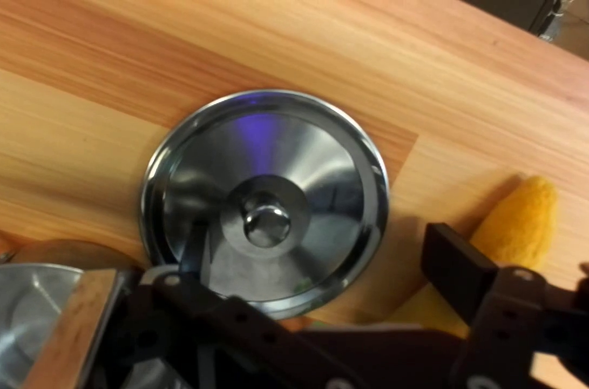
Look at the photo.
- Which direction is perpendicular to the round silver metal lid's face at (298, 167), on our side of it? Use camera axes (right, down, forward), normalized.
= (0.17, 0.33, -0.93)
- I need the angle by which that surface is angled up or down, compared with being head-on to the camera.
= 16° down
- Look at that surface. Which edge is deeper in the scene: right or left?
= Right
